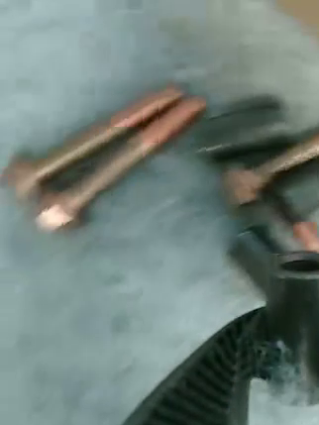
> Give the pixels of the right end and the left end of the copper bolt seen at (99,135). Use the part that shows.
(180,89) and (10,187)
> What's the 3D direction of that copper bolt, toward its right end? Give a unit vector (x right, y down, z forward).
[0.83, -0.55, -0.12]
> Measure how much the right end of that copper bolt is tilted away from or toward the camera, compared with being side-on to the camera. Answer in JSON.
{"direction": "toward", "degrees": 7}
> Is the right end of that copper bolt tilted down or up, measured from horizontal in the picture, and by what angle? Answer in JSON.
{"direction": "up", "degrees": 30}
